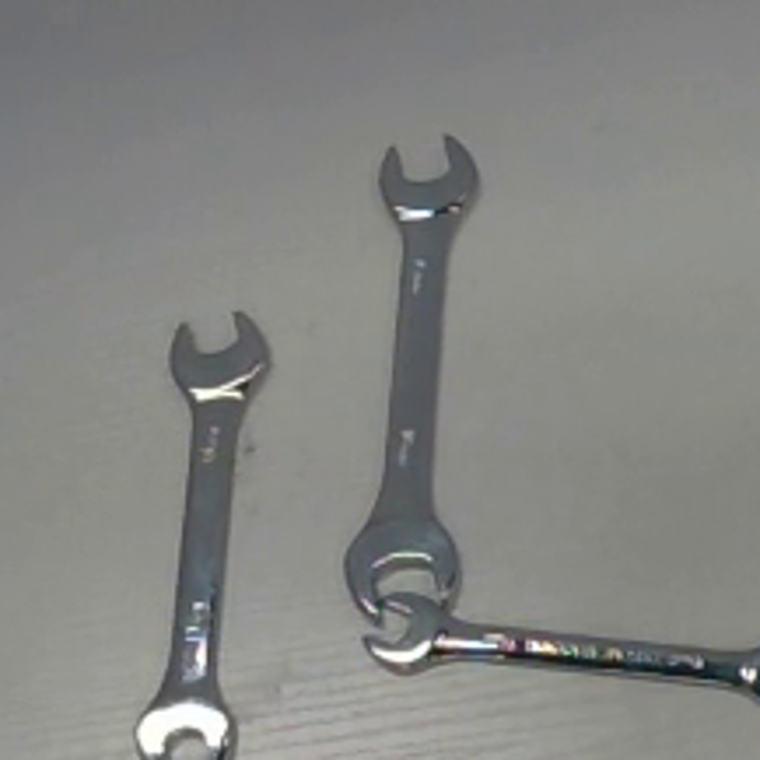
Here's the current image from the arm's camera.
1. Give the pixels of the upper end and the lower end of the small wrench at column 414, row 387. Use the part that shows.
column 434, row 136 and column 396, row 620
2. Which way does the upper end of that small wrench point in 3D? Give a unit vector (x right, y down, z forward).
x=0.08, y=-0.87, z=0.49
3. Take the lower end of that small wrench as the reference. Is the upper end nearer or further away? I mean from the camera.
Further away.
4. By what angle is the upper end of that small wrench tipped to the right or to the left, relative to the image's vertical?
Right by 4 degrees.
